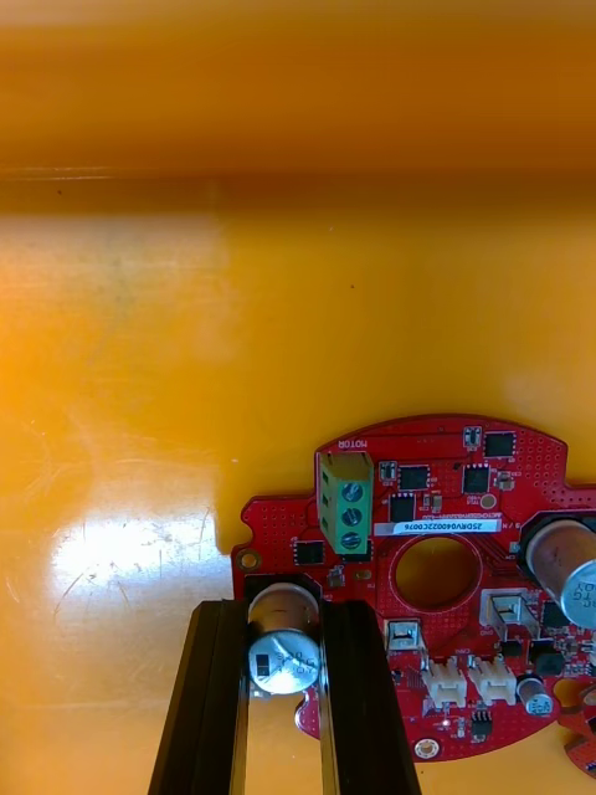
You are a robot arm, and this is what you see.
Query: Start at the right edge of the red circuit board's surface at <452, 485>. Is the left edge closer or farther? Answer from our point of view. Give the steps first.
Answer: Normal (right, down, forward): [0.08, 0.21, -0.97]
Result: Closer.
